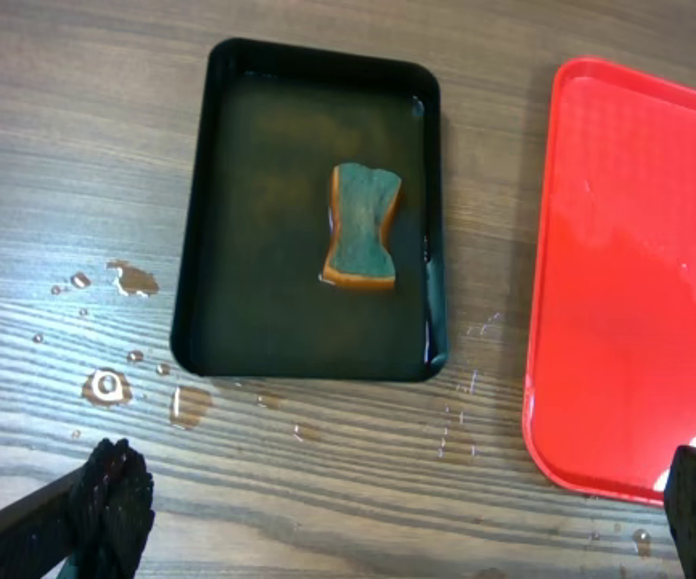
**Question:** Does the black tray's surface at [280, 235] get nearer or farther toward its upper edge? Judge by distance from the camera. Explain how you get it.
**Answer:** Normal (right, down, forward): x=0.11, y=-0.28, z=-0.95
Result: farther

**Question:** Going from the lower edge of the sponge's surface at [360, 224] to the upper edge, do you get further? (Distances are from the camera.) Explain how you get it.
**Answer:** Normal (right, down, forward): x=0.10, y=-0.24, z=-0.97
Result: yes

